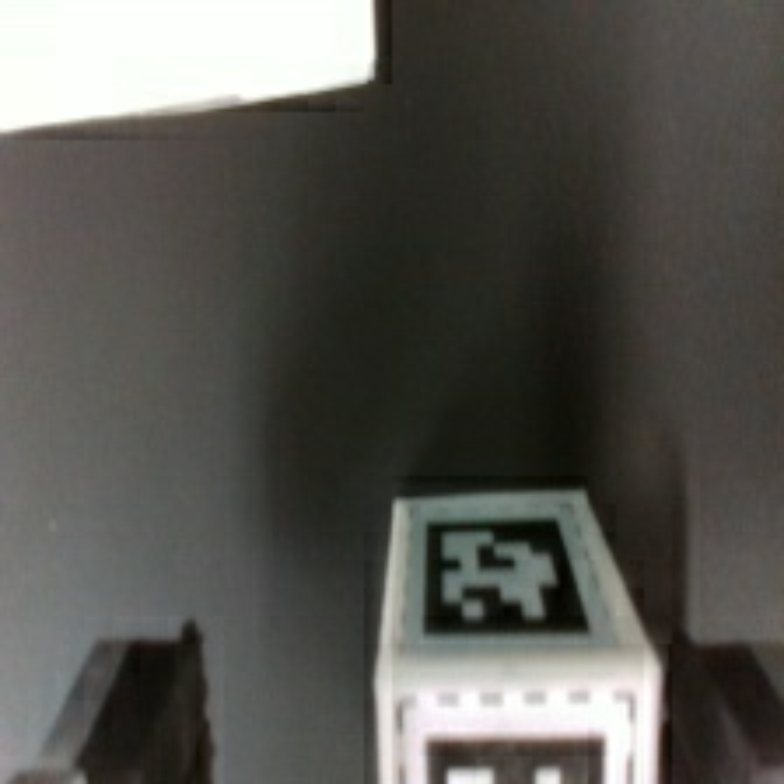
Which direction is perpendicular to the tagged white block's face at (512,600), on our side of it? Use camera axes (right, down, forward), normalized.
(-0.06, -0.97, -0.25)

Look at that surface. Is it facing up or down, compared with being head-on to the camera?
Up.

